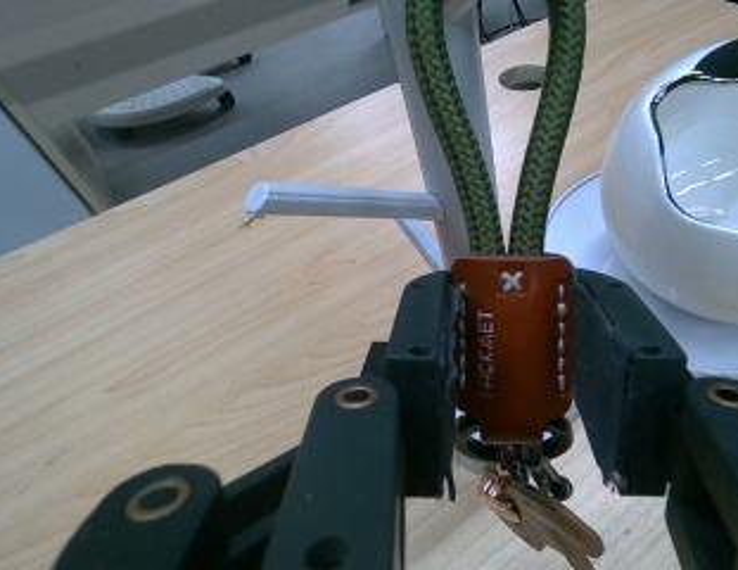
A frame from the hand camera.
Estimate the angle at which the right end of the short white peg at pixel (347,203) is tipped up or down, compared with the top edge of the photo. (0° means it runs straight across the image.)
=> 4 deg down
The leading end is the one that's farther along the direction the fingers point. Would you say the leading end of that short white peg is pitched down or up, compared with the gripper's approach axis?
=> down
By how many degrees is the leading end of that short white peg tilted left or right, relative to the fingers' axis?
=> 36 deg right
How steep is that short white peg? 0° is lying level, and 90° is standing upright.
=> 38 deg
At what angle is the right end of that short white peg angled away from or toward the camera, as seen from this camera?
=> 44 deg away from the camera
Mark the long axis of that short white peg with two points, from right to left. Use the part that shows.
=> (442,209) and (245,197)
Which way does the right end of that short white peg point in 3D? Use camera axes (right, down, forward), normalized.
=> x=0.72, y=-0.08, z=0.69
